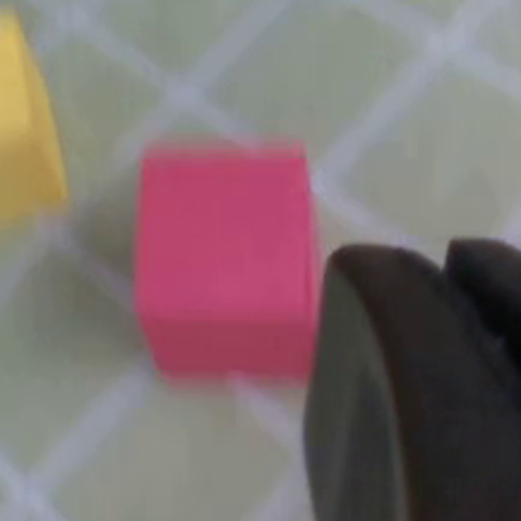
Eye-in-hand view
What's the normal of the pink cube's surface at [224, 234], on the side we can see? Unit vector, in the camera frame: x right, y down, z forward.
[-0.11, -0.39, -0.91]
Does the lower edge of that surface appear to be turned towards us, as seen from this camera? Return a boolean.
True
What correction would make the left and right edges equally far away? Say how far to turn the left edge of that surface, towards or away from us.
Turn it towards us by 8°
